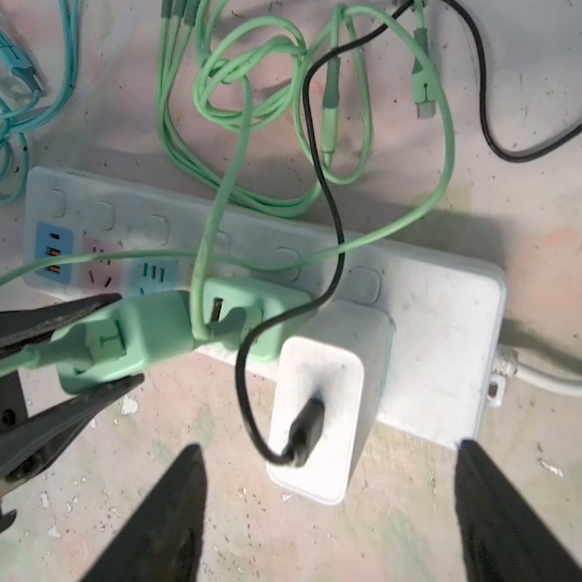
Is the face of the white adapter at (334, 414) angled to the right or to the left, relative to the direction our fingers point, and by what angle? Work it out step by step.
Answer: Normal (right, down, forward): [-0.43, 0.22, -0.87]
Fingers: [0.05, -0.58, 0.81]
Result: 23° to the left.
